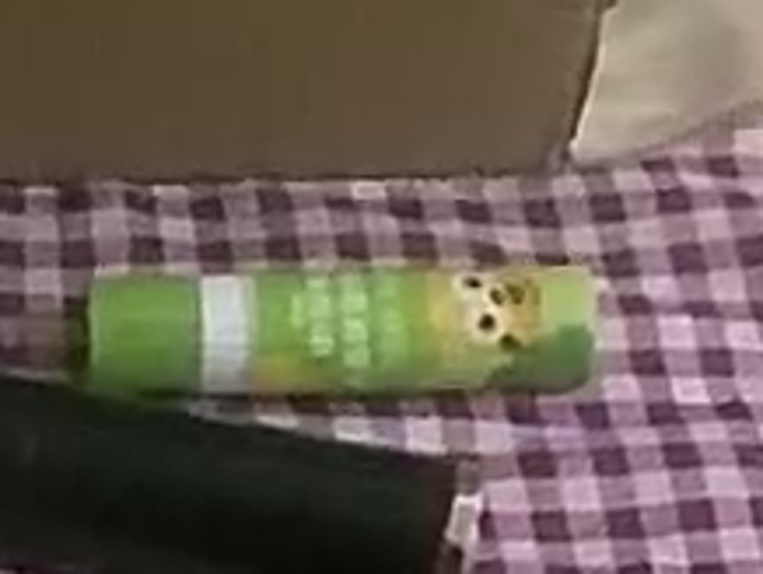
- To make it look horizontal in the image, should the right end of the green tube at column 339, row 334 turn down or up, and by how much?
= 0°
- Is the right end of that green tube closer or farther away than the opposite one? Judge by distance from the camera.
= farther away
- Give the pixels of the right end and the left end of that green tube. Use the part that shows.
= column 607, row 335 and column 71, row 332
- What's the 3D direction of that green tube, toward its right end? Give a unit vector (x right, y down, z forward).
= [0.99, 0.01, 0.15]
